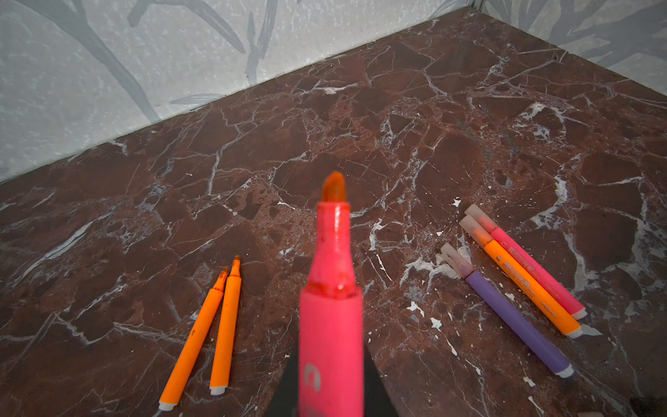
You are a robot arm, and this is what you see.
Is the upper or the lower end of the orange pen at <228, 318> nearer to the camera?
The lower end
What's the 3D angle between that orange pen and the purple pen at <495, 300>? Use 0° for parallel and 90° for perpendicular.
29 deg
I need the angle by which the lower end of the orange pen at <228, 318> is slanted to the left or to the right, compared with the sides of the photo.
To the left by 8 deg
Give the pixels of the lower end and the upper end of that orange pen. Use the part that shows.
<218, 395> and <237, 255>
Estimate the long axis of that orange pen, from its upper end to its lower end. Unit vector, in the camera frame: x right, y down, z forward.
x=0.08, y=0.84, z=-0.54
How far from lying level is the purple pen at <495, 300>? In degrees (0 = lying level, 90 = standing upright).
1 deg
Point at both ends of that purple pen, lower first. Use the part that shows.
<570, 376> and <442, 246>
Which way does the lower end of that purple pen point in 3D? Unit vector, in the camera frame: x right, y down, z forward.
x=0.56, y=0.67, z=-0.50
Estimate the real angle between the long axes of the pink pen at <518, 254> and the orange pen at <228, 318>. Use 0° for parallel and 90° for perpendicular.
24 deg
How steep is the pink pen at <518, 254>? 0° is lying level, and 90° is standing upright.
1 deg
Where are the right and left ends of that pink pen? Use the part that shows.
<583, 317> and <469, 206>
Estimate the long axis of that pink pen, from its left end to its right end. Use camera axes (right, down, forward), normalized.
x=0.48, y=0.71, z=-0.51
